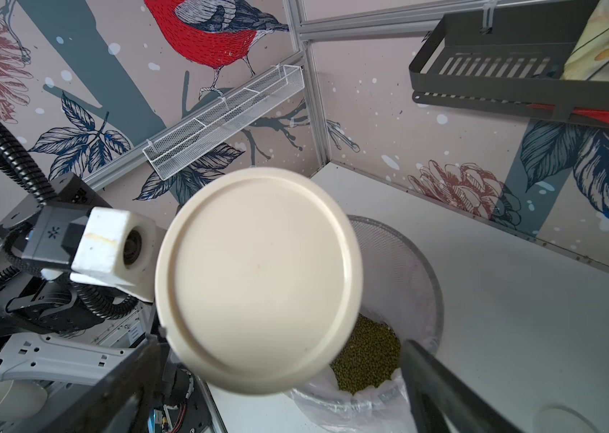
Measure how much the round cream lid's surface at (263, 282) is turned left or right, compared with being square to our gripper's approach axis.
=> 4° left.
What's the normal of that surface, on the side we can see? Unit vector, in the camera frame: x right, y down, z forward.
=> x=0.05, y=-0.21, z=-0.98
